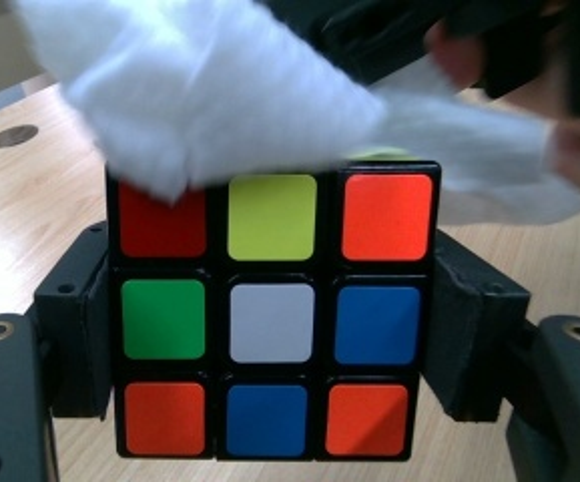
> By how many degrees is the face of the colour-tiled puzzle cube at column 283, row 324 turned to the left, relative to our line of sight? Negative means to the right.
-8
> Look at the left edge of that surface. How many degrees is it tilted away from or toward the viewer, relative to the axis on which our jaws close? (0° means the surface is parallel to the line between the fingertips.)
1° away
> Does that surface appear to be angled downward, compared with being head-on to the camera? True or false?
true
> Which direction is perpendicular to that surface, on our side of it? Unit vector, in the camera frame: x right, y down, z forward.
x=0.15, y=0.13, z=-0.98
